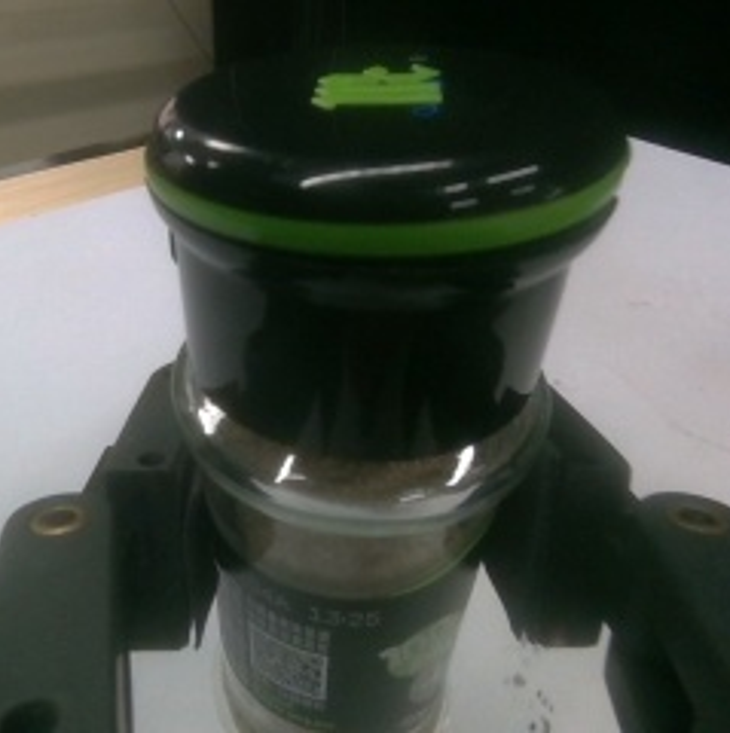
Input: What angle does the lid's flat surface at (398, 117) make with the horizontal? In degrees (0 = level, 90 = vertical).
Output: 3 deg.
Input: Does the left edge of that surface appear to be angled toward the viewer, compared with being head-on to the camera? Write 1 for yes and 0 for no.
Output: 1
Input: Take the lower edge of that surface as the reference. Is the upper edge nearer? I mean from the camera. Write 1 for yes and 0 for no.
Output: 0
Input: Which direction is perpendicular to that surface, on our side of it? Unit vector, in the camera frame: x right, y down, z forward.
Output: x=0.09, y=-0.76, z=-0.64
